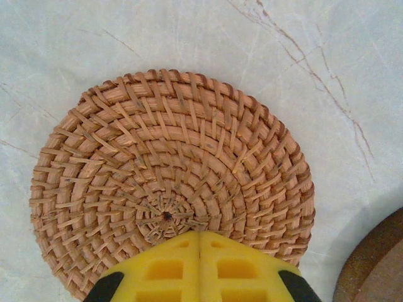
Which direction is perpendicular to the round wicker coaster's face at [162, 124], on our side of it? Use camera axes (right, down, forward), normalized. [0.02, 0.22, -0.98]
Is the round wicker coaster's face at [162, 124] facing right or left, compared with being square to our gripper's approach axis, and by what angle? 0°
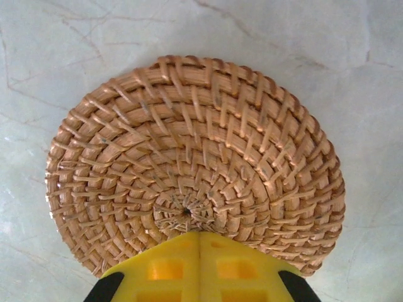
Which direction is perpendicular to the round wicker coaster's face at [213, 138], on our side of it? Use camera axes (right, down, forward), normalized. [-0.08, 0.37, -0.93]
